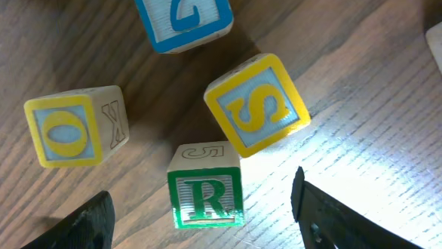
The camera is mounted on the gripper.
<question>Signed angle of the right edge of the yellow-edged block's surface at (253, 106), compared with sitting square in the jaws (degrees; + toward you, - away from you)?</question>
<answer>4</answer>
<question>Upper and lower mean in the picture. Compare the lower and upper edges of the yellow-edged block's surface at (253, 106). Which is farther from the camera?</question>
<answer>lower</answer>
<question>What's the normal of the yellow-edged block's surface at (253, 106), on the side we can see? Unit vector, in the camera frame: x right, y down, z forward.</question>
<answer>(0.01, 0.25, -0.97)</answer>
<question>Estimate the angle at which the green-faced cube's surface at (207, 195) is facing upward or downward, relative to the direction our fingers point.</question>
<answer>up by 11°</answer>
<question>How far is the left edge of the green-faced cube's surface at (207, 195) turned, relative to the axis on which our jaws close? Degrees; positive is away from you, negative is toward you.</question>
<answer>5</answer>
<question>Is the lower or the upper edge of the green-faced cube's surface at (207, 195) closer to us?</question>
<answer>upper</answer>
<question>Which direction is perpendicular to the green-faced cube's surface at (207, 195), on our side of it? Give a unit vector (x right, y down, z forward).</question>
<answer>(-0.01, 0.25, -0.97)</answer>
